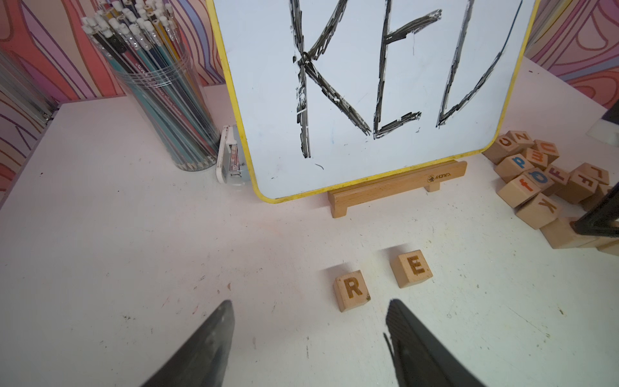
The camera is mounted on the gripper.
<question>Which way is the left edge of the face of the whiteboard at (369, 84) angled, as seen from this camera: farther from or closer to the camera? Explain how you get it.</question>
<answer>Normal (right, down, forward): (0.27, 0.47, -0.84)
Result: Closer to the camera.</answer>
